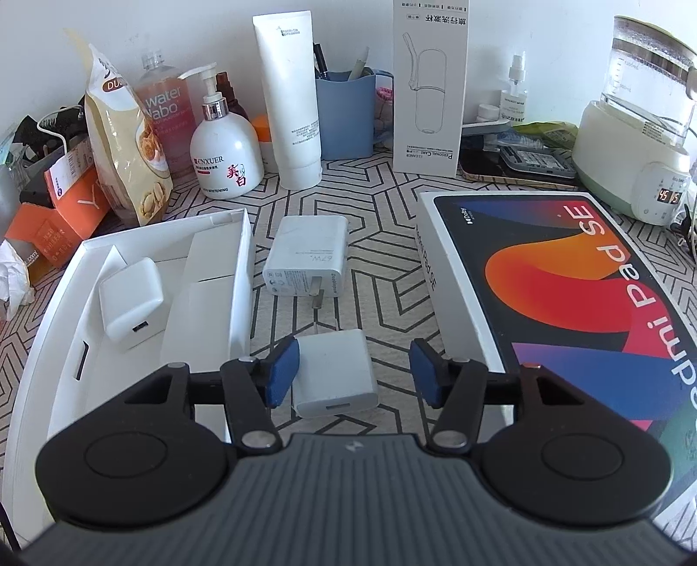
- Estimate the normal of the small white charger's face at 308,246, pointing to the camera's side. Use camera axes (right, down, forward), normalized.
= [-0.05, -0.66, -0.75]
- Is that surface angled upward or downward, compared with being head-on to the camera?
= upward
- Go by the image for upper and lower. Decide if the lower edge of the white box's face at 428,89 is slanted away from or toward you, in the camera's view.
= away from me
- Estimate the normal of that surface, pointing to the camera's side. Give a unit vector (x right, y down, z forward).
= [-0.24, 0.72, -0.65]
